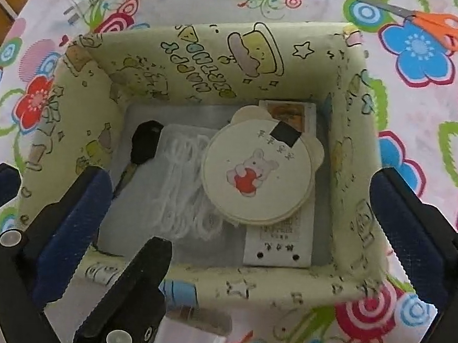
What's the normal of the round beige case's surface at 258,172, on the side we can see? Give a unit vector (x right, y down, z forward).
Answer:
[-0.06, -0.26, -0.96]
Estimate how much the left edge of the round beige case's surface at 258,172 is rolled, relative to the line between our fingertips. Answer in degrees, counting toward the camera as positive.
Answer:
-2
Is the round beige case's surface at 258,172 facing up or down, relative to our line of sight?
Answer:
Up.
